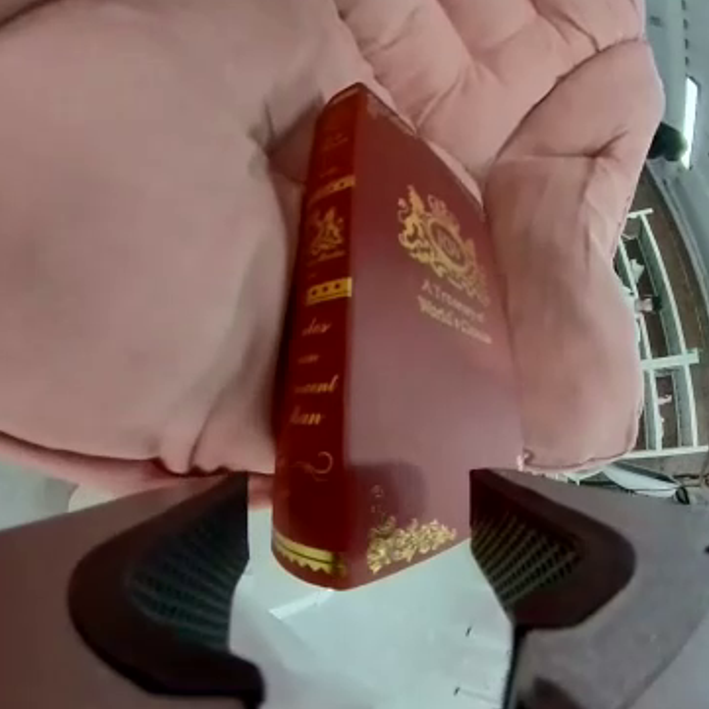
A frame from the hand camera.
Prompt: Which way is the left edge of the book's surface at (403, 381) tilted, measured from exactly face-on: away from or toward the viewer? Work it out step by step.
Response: Normal (right, down, forward): x=0.69, y=-0.14, z=-0.71
Result: toward

